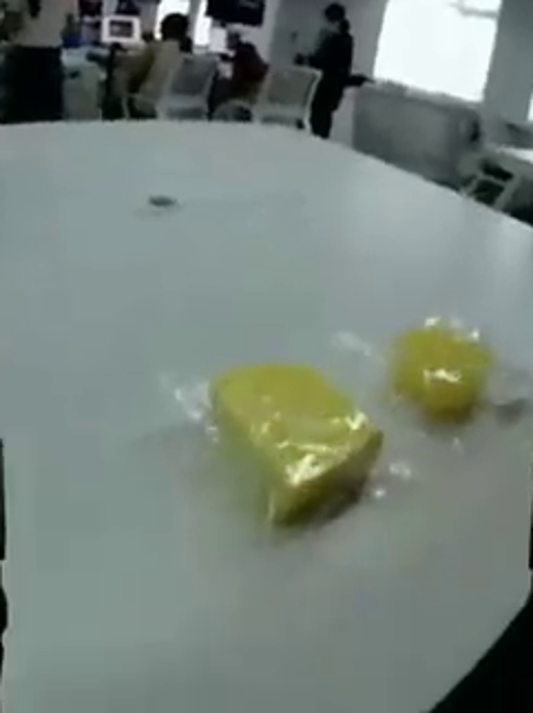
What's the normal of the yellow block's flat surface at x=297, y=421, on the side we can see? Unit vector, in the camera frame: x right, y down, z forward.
x=0.18, y=-0.75, z=-0.64
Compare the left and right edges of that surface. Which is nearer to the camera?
Left
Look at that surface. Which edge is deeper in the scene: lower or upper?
Upper
